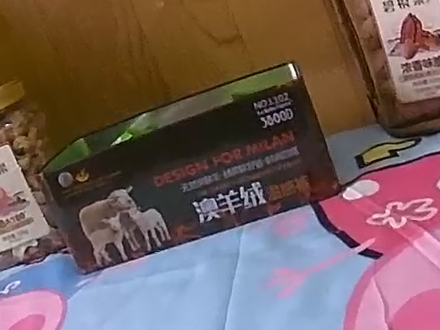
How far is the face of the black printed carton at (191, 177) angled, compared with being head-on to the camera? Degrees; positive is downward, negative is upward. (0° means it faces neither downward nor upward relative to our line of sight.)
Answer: 16
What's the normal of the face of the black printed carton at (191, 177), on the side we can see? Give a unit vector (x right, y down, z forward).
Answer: x=-0.05, y=0.25, z=-0.97
